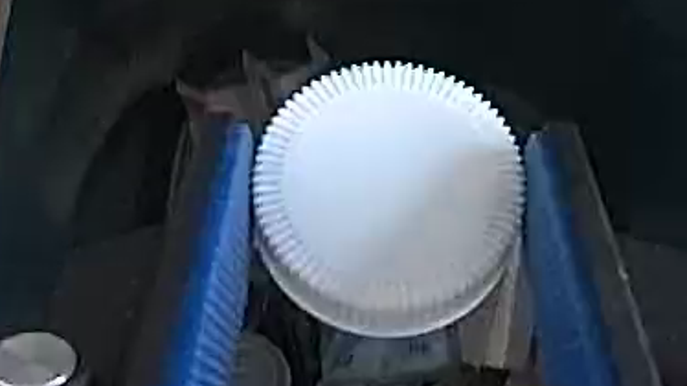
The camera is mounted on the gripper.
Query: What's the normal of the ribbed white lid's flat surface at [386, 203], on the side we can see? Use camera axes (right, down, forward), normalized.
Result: [0.03, -0.32, -0.95]
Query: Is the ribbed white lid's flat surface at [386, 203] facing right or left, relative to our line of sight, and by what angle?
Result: right by 4 deg
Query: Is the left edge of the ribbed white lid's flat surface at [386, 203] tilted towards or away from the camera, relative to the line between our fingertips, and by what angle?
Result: towards by 3 deg
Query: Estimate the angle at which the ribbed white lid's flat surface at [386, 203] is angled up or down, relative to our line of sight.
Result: up by 18 deg
